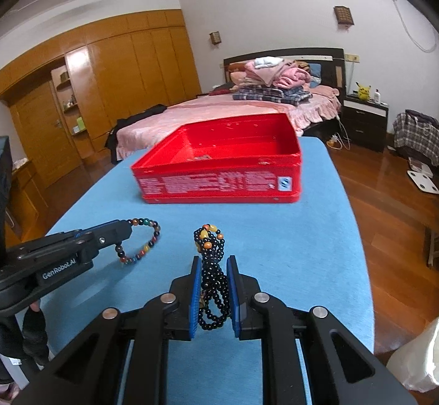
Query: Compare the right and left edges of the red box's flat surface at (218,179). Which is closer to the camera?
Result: The right edge
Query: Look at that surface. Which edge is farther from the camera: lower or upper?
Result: The lower edge
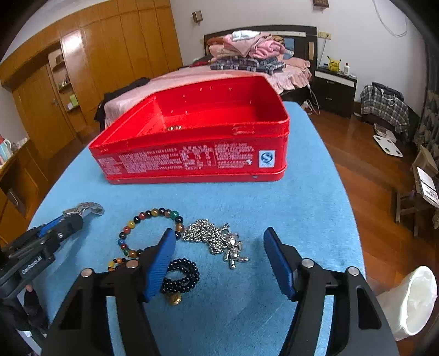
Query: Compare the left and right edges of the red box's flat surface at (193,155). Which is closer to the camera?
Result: The right edge
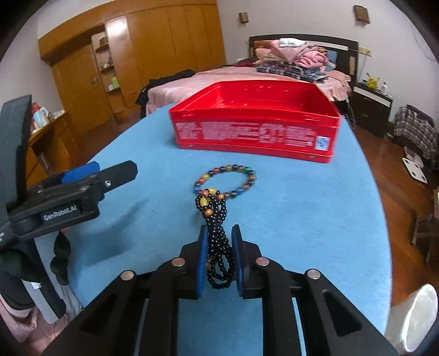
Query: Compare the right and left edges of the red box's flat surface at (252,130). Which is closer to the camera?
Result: The right edge
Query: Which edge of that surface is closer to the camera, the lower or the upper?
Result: The upper edge
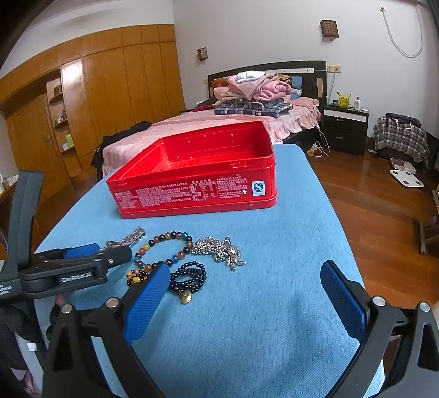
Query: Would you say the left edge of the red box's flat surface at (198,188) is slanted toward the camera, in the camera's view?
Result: No
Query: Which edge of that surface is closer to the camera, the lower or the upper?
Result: The upper edge
